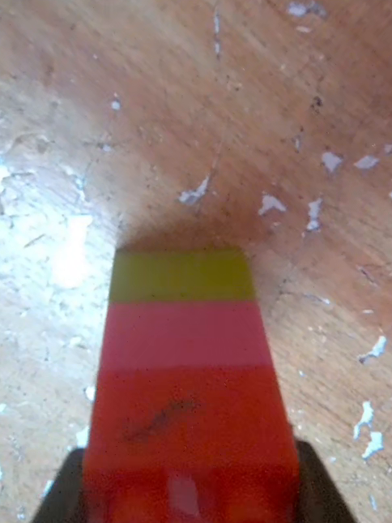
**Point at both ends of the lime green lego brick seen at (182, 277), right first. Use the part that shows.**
(254, 273) and (109, 280)

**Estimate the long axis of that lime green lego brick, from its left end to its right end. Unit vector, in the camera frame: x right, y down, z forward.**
x=1.00, y=-0.04, z=0.06

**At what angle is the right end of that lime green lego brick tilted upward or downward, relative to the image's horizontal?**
3 degrees upward.

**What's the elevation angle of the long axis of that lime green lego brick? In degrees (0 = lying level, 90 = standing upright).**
1 degree.

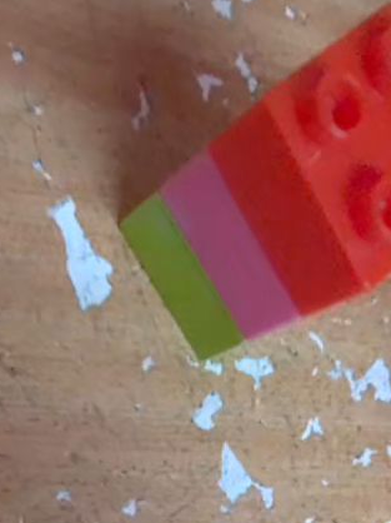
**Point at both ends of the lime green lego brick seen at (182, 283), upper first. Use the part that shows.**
(135, 208) and (227, 354)

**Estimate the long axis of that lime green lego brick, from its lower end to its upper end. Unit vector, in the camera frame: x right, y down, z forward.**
x=-0.58, y=-0.82, z=0.00

